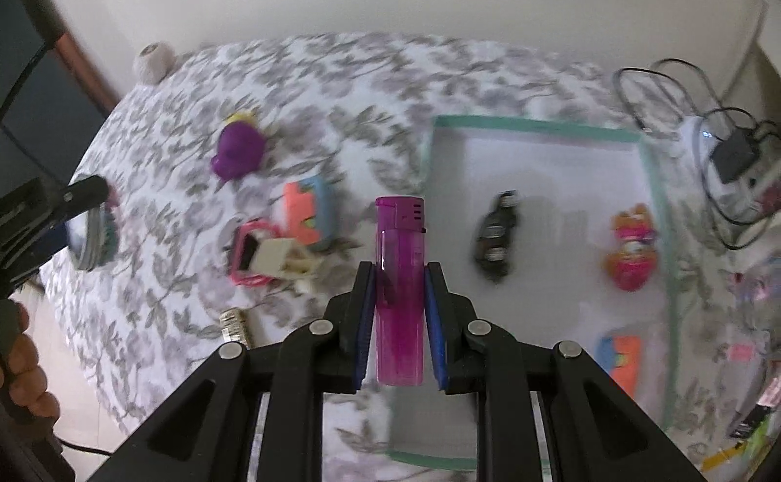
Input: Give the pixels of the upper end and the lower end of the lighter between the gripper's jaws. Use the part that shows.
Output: column 401, row 196 and column 398, row 386
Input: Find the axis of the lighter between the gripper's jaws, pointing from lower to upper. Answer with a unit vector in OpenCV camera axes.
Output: (0.01, -1.00, 0.04)
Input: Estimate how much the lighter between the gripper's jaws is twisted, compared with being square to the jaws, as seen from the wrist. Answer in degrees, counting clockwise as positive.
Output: 1
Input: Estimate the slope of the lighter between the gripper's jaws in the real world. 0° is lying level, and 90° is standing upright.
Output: 18 degrees.
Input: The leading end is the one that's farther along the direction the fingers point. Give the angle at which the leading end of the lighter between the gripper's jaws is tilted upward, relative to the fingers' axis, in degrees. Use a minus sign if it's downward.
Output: 63
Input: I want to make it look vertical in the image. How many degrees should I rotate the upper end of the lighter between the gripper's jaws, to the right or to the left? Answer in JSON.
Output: {"turn": "left", "degrees": 1}
